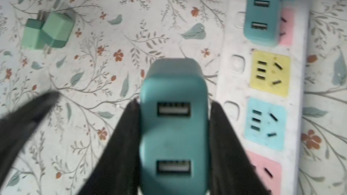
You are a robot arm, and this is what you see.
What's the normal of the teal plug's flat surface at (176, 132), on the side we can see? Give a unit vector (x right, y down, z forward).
x=-0.03, y=0.23, z=-0.97
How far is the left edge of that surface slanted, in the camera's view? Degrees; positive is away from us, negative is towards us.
1
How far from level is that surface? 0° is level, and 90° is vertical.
26 degrees
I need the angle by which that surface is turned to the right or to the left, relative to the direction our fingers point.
To the left by 2 degrees
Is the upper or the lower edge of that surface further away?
The lower edge
